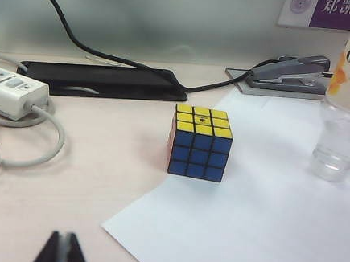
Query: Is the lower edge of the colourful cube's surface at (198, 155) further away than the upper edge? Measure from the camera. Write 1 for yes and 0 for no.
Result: 1
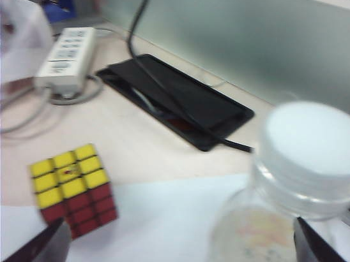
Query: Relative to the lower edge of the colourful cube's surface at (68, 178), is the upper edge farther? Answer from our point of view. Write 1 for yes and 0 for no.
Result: 1
